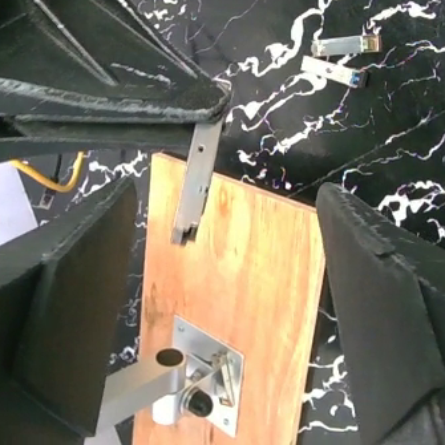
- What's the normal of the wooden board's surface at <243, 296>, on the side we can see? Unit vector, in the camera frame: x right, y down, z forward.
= x=-0.65, y=0.23, z=-0.72
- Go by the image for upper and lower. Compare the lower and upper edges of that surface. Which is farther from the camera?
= lower
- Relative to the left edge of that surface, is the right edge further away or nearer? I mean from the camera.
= nearer
